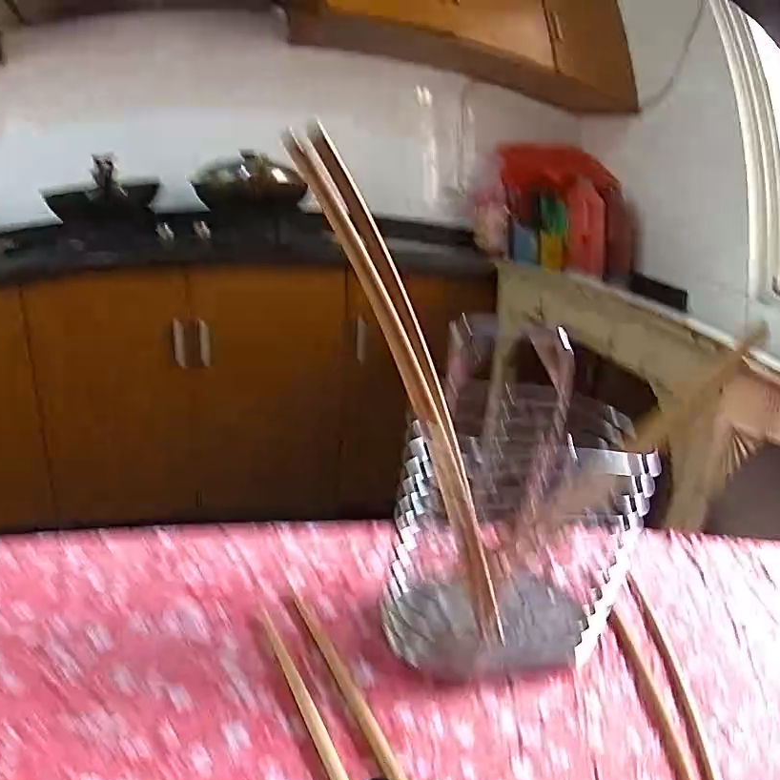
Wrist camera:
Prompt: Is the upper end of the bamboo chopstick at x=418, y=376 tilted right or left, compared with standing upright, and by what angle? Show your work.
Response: Ends: upper x=295, y=130; lower x=490, y=643
Axis, lower to upper (right, down, forward): [-0.33, -0.87, -0.37]
Up: [0.13, -0.96, -0.27]
Result: 26 deg left

